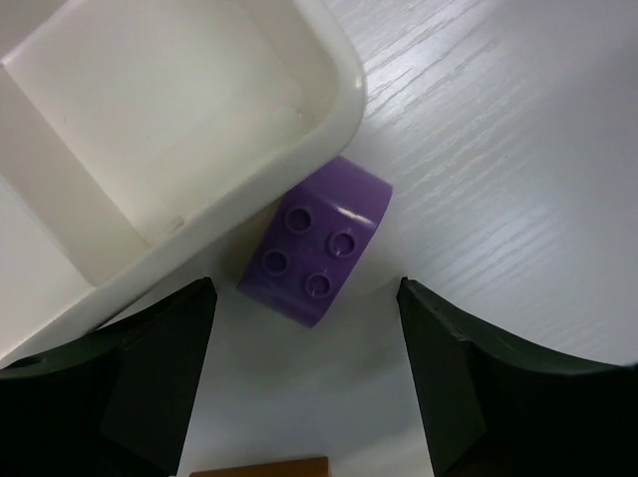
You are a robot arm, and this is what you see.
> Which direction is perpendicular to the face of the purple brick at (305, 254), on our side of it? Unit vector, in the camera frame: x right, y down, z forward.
x=-0.02, y=0.25, z=-0.97
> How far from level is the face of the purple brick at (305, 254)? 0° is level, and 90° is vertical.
1 degree
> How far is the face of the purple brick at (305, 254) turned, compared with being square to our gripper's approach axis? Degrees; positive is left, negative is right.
1
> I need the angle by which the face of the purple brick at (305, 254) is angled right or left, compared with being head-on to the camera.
3 degrees left
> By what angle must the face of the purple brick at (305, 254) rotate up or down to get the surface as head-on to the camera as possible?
Turn it 17 degrees up
